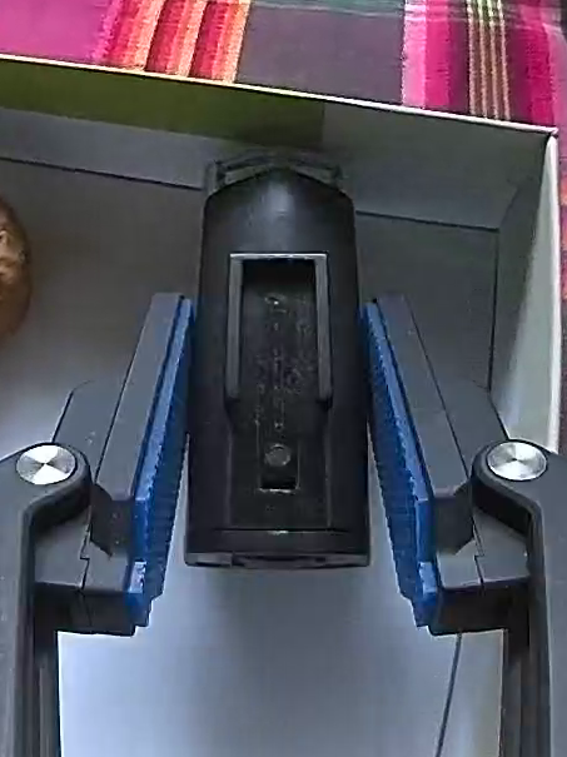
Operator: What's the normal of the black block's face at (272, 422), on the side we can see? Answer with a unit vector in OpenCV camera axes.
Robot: [-0.11, -0.24, -0.97]
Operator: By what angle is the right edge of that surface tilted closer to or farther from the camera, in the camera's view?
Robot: 7° closer
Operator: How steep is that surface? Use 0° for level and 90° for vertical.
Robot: 6°
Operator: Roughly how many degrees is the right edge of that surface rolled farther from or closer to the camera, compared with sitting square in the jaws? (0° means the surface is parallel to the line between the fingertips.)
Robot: 7° closer
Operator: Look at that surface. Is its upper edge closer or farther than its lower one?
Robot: farther
